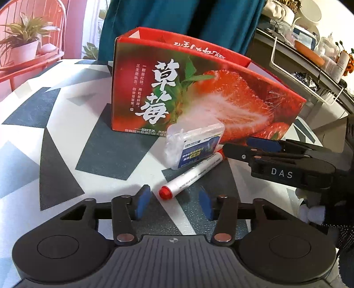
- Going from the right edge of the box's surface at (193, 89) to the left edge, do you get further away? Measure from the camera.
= No.
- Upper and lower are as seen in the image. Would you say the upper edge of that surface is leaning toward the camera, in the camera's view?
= Yes.
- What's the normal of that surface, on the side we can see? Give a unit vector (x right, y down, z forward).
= (0.11, 0.68, -0.73)
